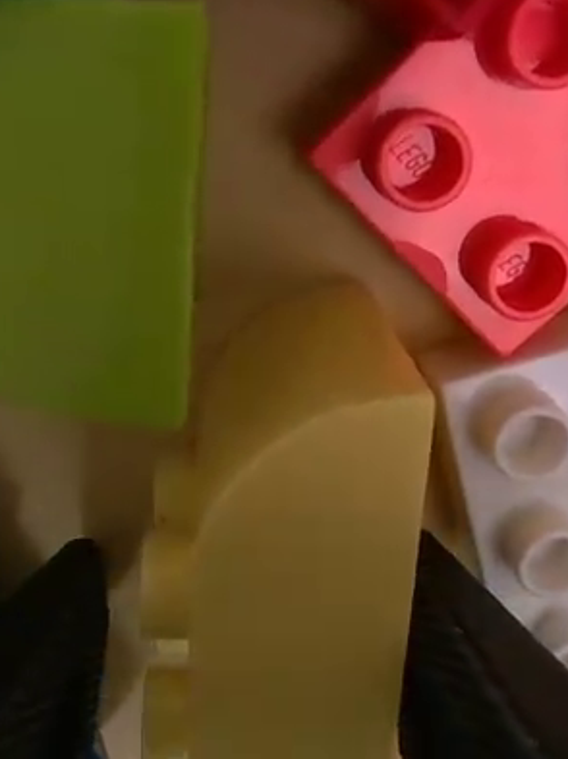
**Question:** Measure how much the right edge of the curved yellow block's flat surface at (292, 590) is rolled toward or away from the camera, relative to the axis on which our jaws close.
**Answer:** 1° toward

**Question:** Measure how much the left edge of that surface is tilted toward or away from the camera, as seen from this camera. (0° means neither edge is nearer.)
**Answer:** 3° toward

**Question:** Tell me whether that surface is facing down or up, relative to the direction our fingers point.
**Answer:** up

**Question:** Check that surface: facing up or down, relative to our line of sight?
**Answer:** down

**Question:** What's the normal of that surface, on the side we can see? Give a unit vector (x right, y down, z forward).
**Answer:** (0.03, 0.40, -0.92)

